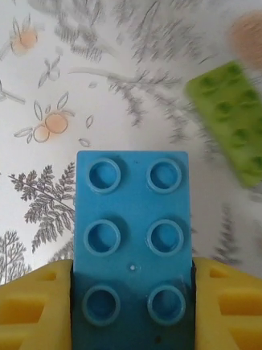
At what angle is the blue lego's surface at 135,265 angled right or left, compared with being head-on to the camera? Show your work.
Normal (right, down, forward): (0.01, -0.15, -0.99)
Result: 2 degrees right
